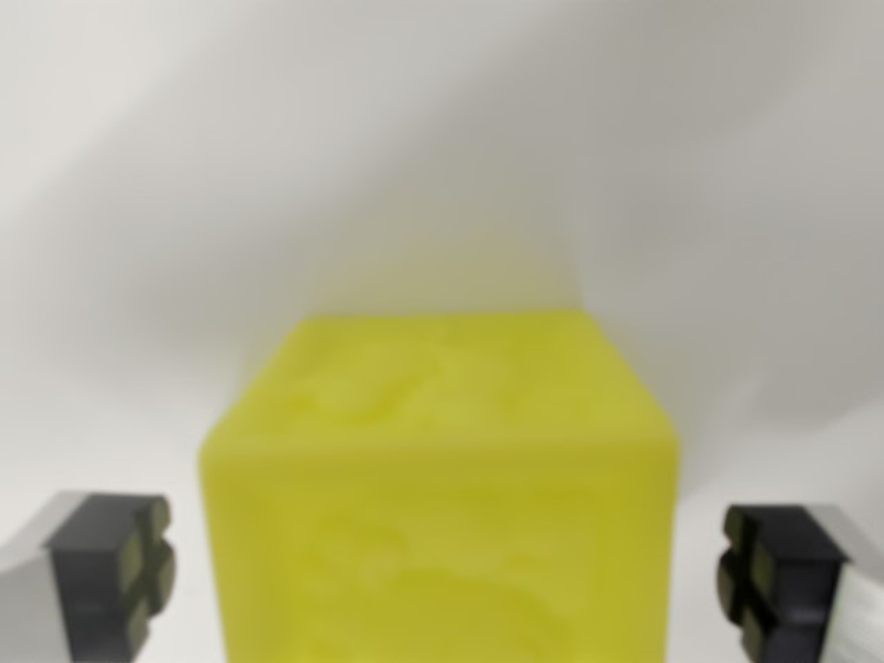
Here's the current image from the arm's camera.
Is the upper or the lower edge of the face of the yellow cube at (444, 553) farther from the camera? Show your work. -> Normal (right, down, forward): x=0.03, y=0.26, z=-0.97
Result: Lower
